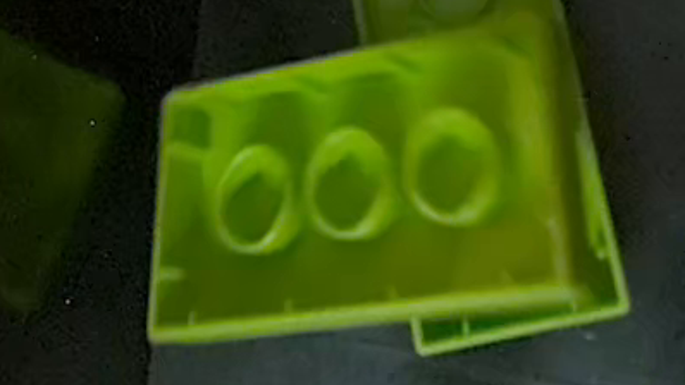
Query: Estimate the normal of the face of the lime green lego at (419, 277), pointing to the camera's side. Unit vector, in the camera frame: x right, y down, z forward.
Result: [-0.14, -0.05, -0.99]
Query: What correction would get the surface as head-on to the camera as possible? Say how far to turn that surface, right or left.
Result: Turn it right by 5°.
